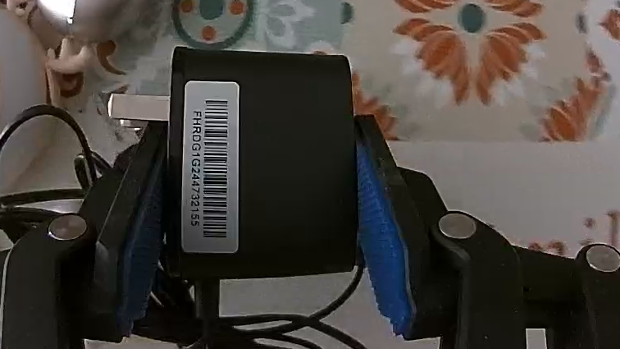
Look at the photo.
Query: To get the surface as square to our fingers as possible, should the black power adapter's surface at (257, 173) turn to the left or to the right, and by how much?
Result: Turn it 4° to the left
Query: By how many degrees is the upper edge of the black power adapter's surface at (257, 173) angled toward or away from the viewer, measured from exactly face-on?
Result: 3° away from the viewer
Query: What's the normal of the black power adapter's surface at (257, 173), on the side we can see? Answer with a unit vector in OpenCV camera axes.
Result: [0.16, -0.06, -0.99]
